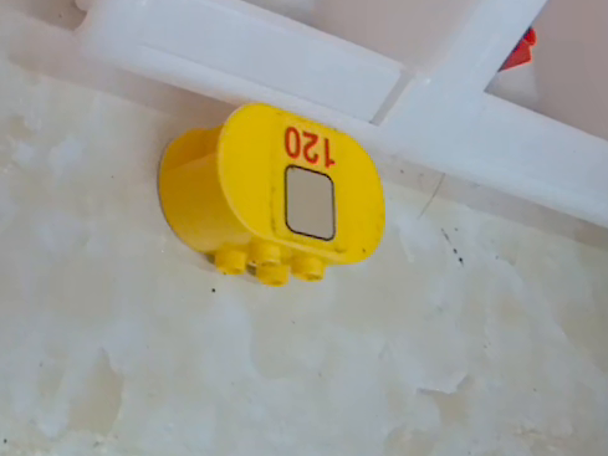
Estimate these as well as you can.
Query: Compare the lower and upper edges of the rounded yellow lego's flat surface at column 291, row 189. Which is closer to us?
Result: Lower
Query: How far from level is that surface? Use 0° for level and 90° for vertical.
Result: 1 degree
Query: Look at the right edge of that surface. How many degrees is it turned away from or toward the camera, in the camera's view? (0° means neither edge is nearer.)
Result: 42 degrees away
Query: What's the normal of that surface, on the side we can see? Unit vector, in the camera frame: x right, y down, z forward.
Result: (0.66, -0.15, -0.74)
